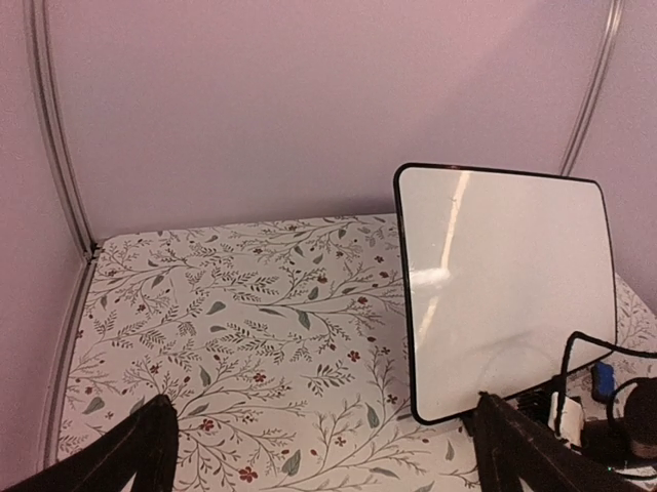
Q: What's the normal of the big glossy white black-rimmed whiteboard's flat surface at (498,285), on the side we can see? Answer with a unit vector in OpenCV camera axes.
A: [0.24, -0.13, -0.96]
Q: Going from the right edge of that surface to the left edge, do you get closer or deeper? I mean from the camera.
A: closer
